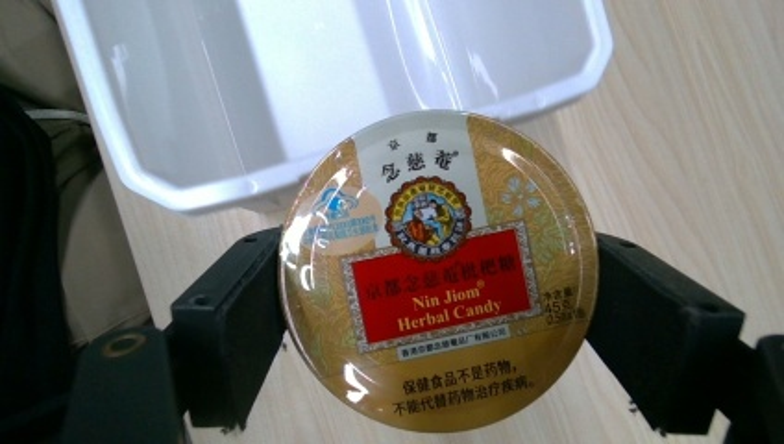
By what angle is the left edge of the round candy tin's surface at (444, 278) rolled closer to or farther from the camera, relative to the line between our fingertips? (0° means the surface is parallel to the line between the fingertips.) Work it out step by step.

Normal (right, down, forward): [0.04, 0.01, -1.00]
Line between the fingertips: [1.00, 0.01, 0.01]
Result: 2 degrees closer to the camera.

